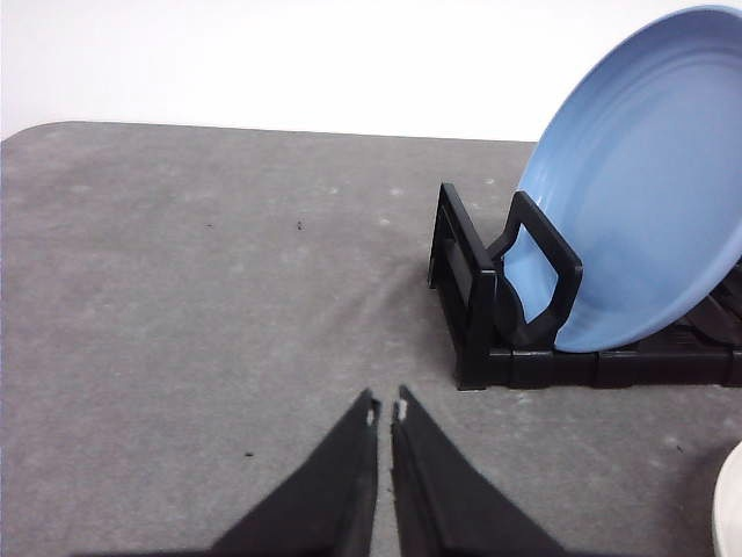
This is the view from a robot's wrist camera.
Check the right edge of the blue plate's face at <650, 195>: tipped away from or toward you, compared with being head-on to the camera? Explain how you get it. Normal (right, down, forward): x=-0.94, y=-0.26, z=-0.23
Result: Toward me
